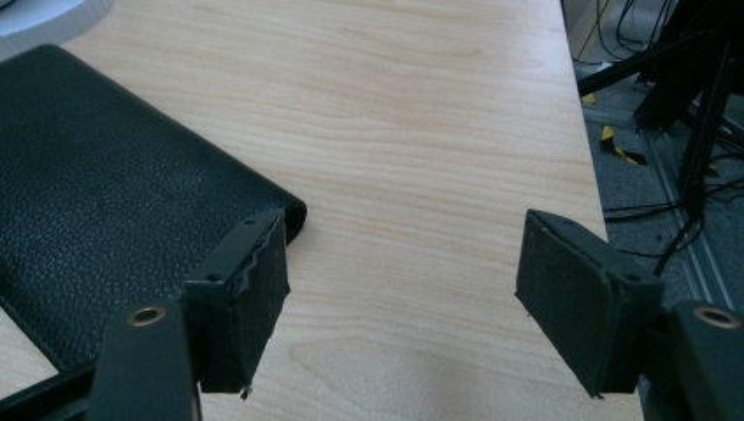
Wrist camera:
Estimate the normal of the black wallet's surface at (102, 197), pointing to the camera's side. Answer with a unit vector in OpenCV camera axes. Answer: (0.03, -0.58, -0.81)
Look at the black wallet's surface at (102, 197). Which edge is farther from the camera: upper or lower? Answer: upper
